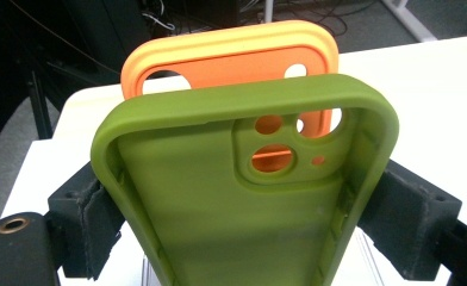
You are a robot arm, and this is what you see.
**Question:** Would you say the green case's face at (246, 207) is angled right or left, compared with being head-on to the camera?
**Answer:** right

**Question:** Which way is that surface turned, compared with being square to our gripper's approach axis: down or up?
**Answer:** down

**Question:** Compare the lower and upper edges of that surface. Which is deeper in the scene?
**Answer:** lower

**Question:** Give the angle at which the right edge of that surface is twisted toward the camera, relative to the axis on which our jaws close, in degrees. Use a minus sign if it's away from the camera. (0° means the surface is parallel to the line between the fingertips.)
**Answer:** -2

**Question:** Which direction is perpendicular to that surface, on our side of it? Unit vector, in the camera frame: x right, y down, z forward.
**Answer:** [0.10, 0.57, -0.82]

